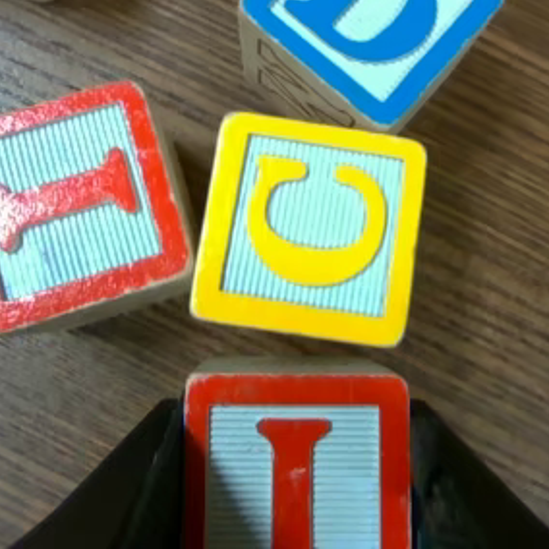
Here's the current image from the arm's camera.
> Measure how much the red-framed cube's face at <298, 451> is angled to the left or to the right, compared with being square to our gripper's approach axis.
To the right by 1°.
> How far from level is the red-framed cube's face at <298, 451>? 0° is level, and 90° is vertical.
2°.
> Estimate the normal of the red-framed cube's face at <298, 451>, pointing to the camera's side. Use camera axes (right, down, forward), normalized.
x=-0.02, y=-0.04, z=-1.00
